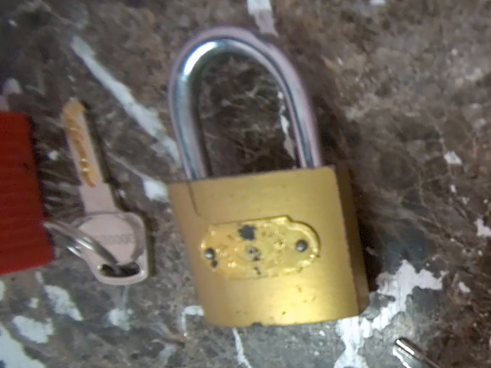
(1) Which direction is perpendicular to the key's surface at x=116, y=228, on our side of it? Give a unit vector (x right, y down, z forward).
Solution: [-0.56, 0.07, -0.83]
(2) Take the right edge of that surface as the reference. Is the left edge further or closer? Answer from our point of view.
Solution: Further
